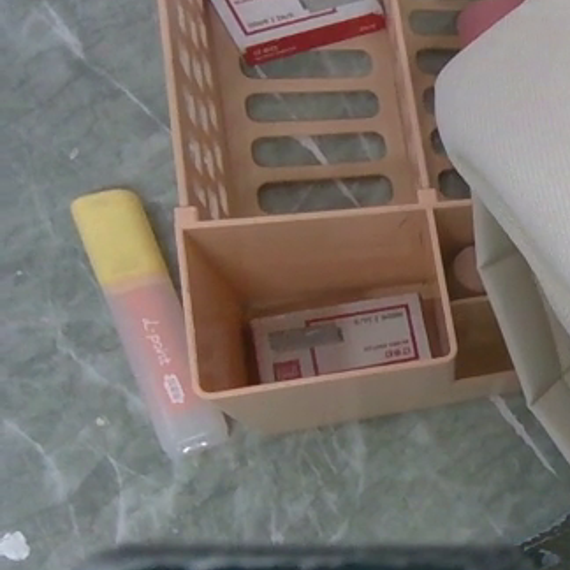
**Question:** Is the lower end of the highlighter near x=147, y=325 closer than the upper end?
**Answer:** Yep.

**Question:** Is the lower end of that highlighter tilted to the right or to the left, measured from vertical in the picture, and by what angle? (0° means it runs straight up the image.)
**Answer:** 18° right.

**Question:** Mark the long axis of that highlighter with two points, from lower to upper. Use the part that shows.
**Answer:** x=189, y=452 and x=103, y=191

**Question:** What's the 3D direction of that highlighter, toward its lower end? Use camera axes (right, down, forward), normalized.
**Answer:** (0.26, 0.91, -0.32)

